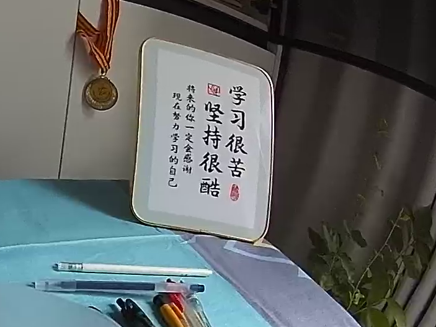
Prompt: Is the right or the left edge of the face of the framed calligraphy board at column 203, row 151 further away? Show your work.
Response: Normal (right, down, forward): [0.46, -0.14, -0.88]
Result: the right edge

